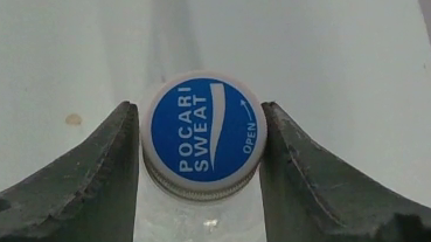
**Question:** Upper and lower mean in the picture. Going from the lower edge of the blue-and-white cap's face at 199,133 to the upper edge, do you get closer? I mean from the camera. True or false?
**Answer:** false

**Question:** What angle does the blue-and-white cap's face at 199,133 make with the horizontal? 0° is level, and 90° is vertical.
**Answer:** 4 degrees

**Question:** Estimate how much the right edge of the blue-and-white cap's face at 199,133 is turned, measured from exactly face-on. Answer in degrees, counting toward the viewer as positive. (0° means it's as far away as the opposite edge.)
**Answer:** -4

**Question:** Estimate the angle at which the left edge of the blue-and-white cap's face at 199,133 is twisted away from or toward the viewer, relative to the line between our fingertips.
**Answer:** 5 degrees toward

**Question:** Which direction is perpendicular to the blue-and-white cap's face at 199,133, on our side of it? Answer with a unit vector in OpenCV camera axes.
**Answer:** (0.09, -0.31, -0.95)

